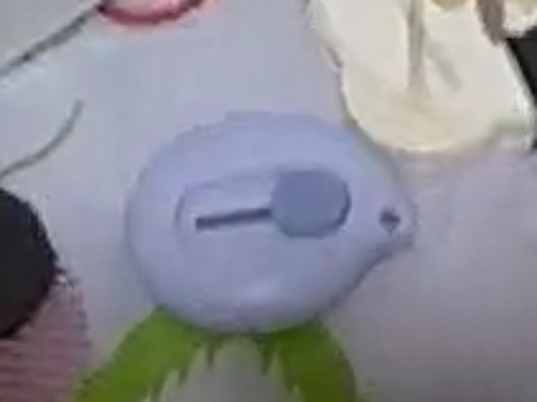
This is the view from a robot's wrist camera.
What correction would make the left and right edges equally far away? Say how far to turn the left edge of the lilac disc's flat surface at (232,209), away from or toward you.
turn it toward me by 7°

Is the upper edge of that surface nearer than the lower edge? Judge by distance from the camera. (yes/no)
no

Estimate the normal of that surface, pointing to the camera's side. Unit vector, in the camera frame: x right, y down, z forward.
x=-0.09, y=-0.43, z=-0.90

